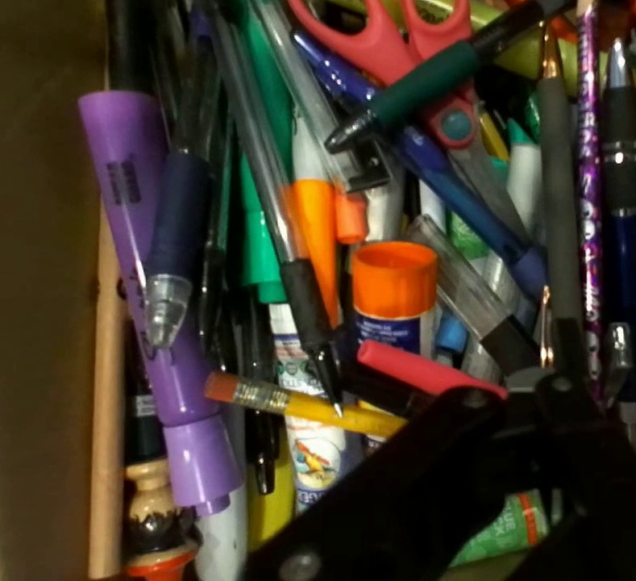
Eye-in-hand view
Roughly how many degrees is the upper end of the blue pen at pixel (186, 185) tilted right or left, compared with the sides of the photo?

Right by 10 deg

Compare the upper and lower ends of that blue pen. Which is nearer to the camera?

Lower

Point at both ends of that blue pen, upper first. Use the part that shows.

(215, 17) and (158, 348)

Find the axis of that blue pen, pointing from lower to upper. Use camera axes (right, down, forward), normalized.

x=0.03, y=-0.88, z=0.48

